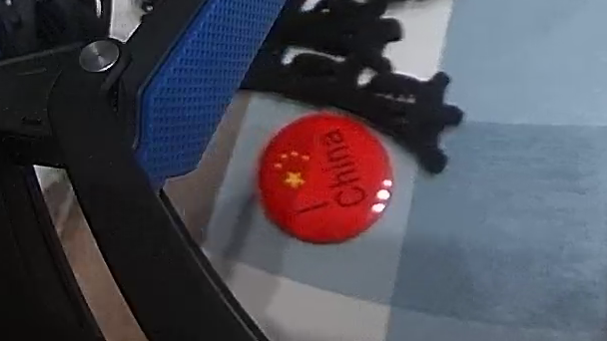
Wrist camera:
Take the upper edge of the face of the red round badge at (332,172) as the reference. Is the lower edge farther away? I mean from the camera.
No
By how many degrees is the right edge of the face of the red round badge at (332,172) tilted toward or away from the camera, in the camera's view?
19 deg toward the camera
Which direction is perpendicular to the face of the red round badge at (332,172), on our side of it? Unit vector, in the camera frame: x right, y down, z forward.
(-0.35, -0.31, -0.89)
